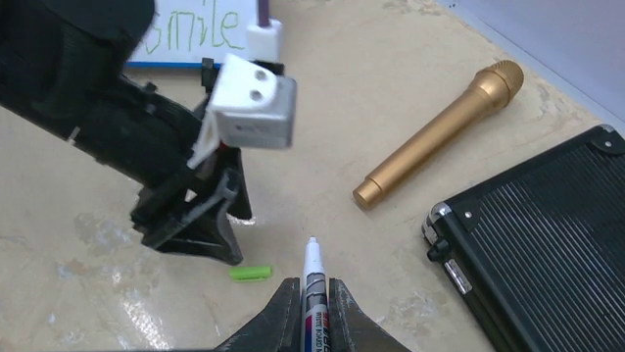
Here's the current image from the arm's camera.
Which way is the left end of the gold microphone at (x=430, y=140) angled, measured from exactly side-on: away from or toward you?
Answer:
Toward.
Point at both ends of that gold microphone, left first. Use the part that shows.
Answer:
(x=356, y=202) and (x=518, y=66)
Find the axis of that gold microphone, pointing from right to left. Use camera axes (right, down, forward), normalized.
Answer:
x=-0.76, y=0.61, z=-0.24
